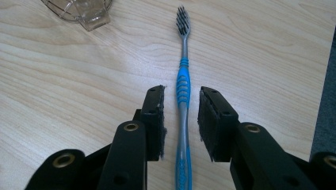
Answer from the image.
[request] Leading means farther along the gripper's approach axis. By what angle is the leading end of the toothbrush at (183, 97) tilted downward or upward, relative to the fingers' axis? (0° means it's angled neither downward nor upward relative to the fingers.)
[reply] Up by 54°.
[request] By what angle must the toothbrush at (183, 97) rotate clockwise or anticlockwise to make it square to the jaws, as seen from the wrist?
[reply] Turn it anticlockwise by 2°.
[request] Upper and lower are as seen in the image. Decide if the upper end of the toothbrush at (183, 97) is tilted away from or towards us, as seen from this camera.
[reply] Away.
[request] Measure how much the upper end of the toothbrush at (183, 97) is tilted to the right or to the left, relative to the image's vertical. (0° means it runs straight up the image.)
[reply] 0°.
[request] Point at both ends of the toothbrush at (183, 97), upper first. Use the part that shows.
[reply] (184, 6) and (182, 189)
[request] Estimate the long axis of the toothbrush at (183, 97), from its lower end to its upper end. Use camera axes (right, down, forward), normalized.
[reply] x=0.04, y=-0.95, z=0.31
